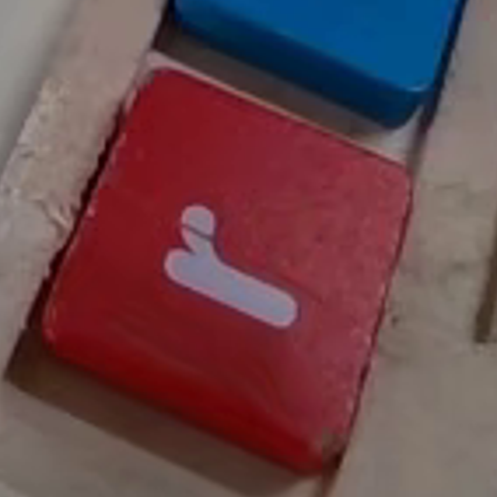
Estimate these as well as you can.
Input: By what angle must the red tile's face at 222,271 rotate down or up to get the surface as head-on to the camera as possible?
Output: turn it down by 20 deg
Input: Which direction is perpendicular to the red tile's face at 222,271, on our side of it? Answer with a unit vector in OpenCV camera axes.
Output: x=0.17, y=-0.36, z=-0.92
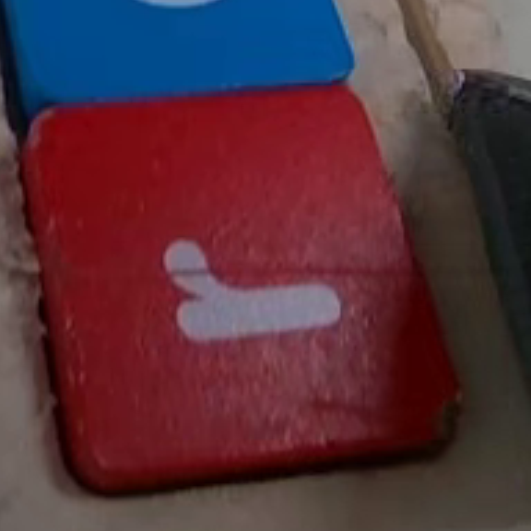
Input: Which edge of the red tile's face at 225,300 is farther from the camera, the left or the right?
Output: the right edge
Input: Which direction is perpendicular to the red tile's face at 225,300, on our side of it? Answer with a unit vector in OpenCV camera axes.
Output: x=0.33, y=-0.34, z=-0.88
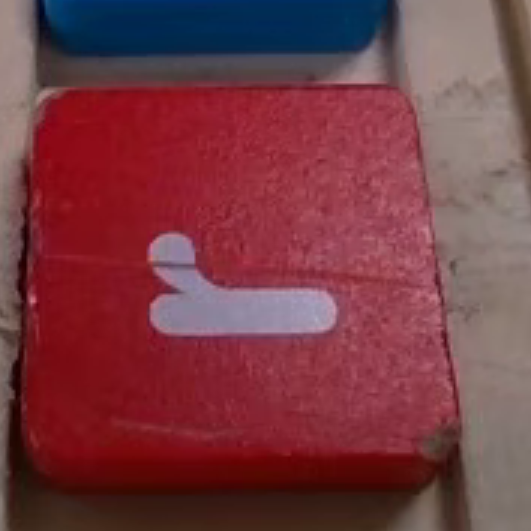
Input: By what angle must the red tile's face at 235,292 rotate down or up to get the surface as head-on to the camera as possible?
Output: turn it down by 24 deg
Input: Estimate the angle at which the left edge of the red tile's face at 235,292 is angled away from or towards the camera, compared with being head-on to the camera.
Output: towards the camera by 3 deg
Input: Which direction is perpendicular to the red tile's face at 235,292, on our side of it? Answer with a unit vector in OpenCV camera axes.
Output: x=0.08, y=-0.43, z=-0.90
